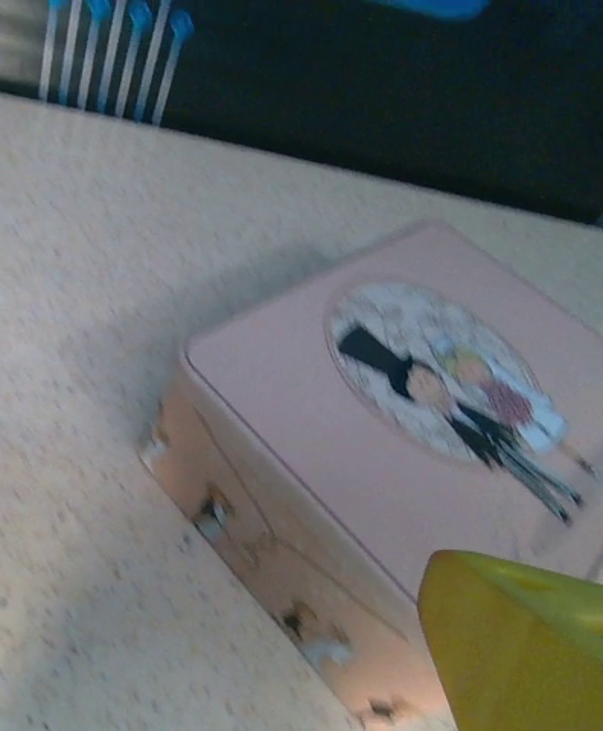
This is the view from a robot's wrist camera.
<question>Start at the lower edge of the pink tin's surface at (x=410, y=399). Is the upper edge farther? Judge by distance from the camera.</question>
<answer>yes</answer>
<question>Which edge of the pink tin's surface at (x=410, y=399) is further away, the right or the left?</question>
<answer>right</answer>
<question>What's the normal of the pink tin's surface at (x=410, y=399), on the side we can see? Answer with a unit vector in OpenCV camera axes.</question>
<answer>x=0.43, y=-0.62, z=-0.66</answer>
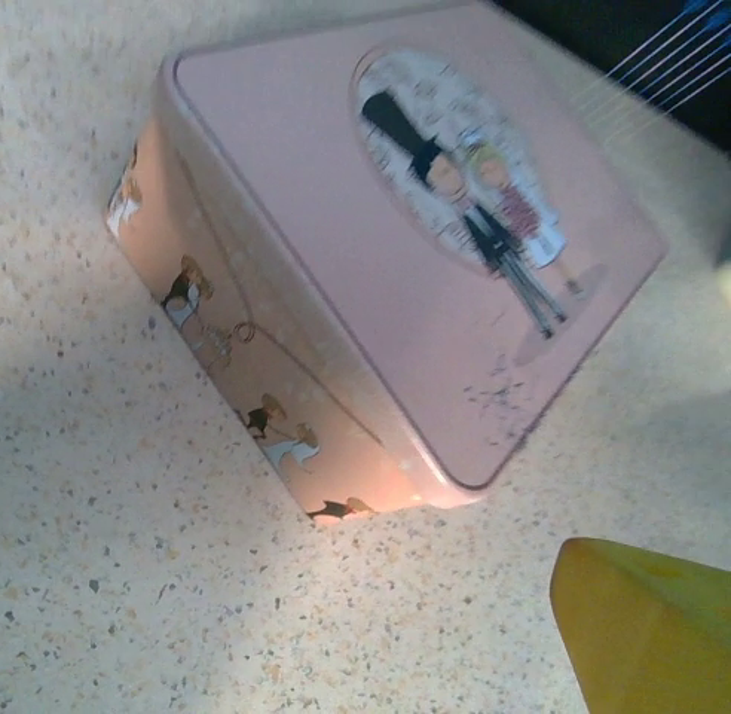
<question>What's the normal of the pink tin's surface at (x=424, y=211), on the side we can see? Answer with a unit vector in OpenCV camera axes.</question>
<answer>x=0.61, y=-0.35, z=-0.71</answer>
